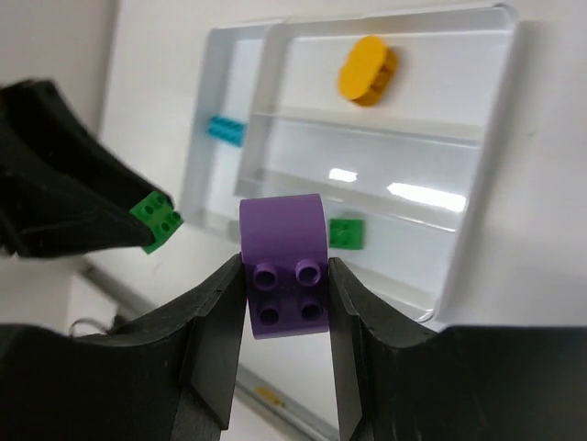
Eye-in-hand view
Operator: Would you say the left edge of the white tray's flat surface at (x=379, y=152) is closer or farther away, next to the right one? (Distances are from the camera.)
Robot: Farther away.
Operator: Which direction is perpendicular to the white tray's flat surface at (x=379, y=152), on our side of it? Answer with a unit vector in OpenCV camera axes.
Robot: x=-0.61, y=-0.01, z=-0.80
